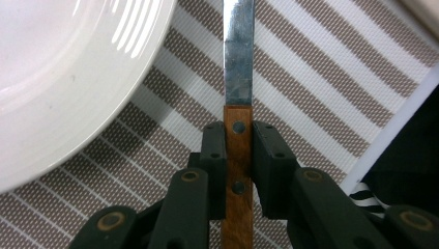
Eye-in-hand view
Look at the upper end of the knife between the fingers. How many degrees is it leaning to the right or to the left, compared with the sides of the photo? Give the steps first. Ends: upper [237, 0]; lower [237, 248]
Result: 0°
